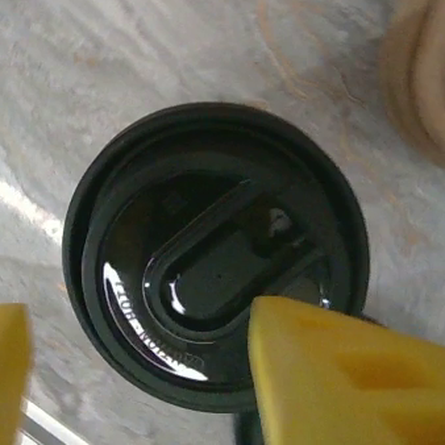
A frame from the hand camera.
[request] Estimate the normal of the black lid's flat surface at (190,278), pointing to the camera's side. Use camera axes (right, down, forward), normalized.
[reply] (0.00, 0.27, -0.96)
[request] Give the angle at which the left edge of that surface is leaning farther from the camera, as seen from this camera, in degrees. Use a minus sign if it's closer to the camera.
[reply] 4
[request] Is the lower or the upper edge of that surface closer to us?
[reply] the upper edge
